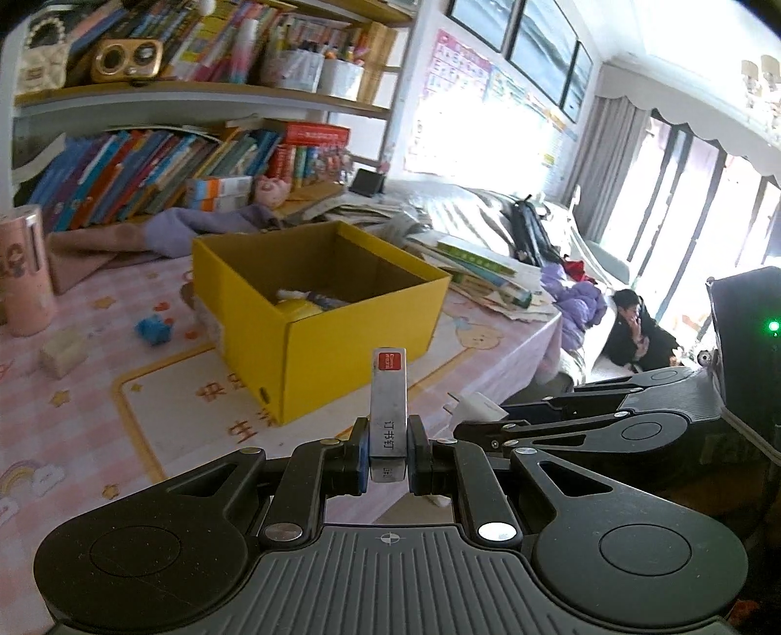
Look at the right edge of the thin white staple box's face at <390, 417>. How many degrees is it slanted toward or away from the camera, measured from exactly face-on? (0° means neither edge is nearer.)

1 degree away

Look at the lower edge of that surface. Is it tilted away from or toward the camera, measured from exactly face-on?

toward

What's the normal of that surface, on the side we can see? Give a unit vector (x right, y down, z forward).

(0.01, -0.75, -0.66)

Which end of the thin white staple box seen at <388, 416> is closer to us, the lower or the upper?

lower

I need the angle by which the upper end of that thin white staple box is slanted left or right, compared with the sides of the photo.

2 degrees right

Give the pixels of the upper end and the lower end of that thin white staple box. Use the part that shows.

<391, 348> and <386, 483>

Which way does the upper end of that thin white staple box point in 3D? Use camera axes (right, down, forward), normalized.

(0.03, -0.68, 0.74)

